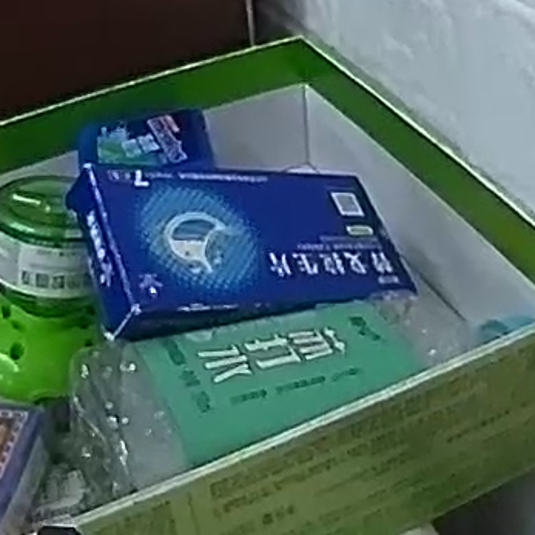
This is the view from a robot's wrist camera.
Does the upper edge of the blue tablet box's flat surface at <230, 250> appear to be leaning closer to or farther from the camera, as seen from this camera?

Farther from the camera.

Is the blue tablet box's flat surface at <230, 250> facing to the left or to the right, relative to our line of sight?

To the right.

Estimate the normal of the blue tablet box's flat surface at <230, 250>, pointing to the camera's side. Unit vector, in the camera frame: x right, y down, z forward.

(0.43, -0.61, -0.67)

